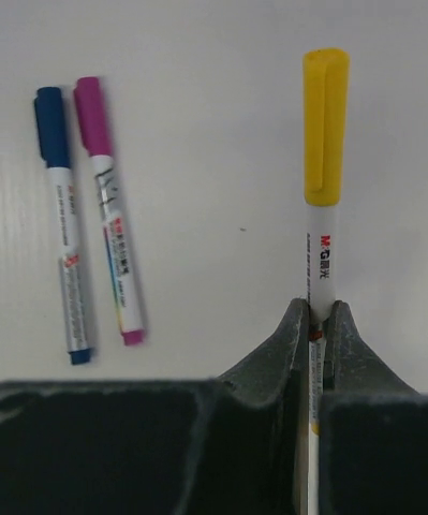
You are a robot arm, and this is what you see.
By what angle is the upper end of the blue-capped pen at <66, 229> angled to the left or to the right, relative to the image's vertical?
Left by 7 degrees.
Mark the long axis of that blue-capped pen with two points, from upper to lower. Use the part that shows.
<49, 86> and <82, 363>
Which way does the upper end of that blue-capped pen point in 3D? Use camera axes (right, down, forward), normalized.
x=-0.12, y=-0.99, z=0.07
